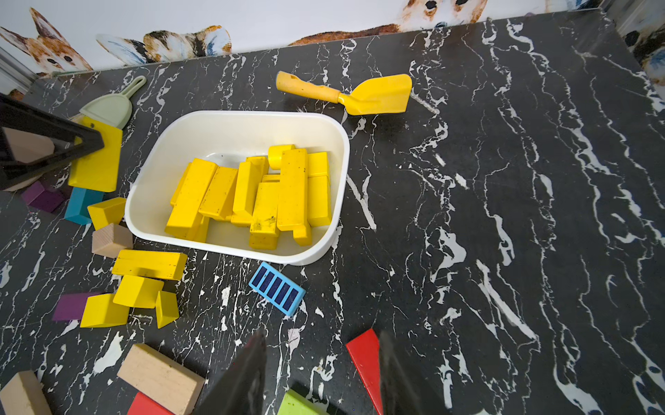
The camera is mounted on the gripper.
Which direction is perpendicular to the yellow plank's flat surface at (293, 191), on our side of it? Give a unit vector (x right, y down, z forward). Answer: [-0.14, -0.42, -0.90]
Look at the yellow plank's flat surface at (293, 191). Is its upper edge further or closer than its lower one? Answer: Further
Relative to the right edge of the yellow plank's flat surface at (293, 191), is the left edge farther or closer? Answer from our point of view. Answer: Farther
